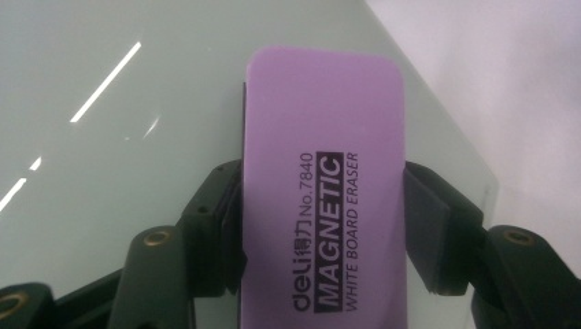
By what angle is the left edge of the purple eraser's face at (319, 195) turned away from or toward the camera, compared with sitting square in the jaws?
Toward by 7 degrees
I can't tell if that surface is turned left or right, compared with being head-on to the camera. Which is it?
Right
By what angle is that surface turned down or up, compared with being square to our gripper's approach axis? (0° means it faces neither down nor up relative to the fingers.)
Up by 20 degrees
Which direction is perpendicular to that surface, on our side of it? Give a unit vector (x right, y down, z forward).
x=0.12, y=-0.05, z=-0.99
